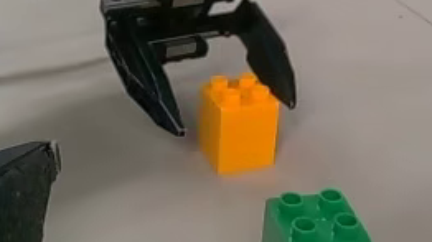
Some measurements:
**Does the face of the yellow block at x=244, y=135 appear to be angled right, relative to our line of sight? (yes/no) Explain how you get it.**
Normal (right, down, forward): (0.32, 0.46, -0.83)
Result: yes

